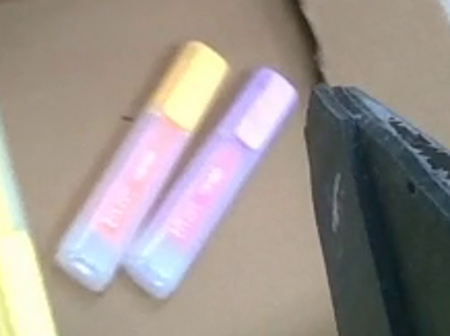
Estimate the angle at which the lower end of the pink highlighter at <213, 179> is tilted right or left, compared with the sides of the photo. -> 33 degrees left
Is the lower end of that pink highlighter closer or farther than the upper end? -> closer
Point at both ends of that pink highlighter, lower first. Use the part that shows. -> <142, 288> and <280, 74>
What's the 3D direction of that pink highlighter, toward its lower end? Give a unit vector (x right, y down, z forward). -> x=-0.47, y=0.71, z=-0.52
